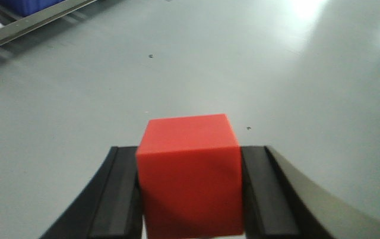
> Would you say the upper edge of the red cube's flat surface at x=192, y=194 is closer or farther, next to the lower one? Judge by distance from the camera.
Closer
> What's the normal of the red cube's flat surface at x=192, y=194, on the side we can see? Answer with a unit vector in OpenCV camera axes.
(0.04, 0.45, -0.89)
